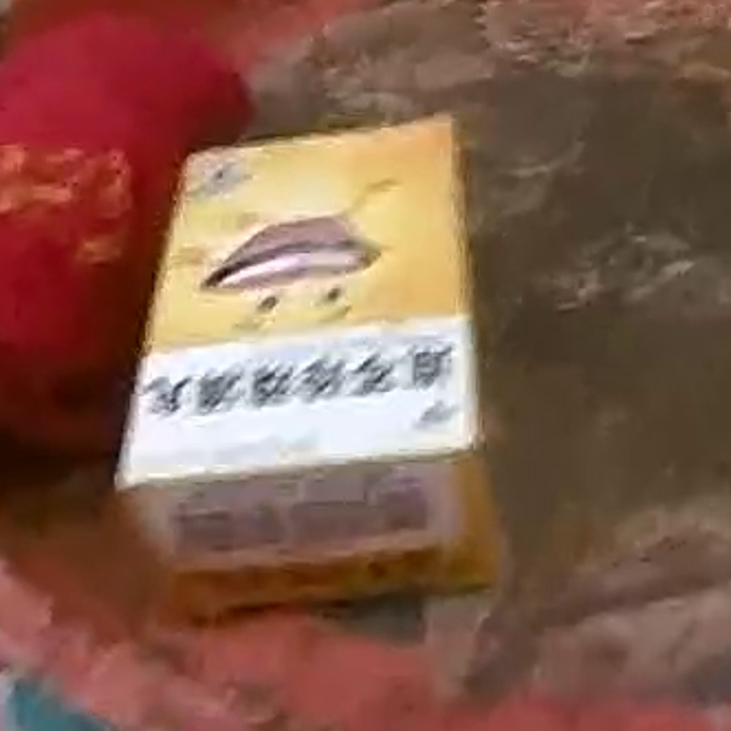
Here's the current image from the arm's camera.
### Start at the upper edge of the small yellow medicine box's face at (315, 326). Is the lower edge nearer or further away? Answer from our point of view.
Nearer.

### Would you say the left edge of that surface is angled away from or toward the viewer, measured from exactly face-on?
Away.

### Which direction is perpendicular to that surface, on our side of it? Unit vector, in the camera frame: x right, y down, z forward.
(-0.16, -0.74, -0.65)

